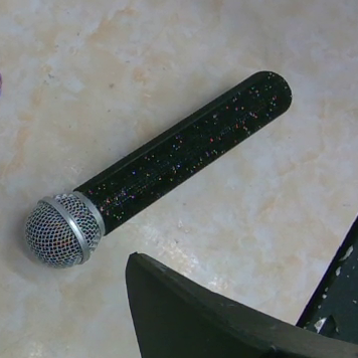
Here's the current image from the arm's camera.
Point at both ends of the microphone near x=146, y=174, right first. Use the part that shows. x=283, y=78 and x=33, y=254
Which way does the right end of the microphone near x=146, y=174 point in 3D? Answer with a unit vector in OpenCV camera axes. x=0.64, y=-0.50, z=0.59
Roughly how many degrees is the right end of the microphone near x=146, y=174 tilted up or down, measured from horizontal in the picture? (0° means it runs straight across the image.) 35 degrees up.
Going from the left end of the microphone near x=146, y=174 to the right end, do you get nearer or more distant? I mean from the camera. More distant.
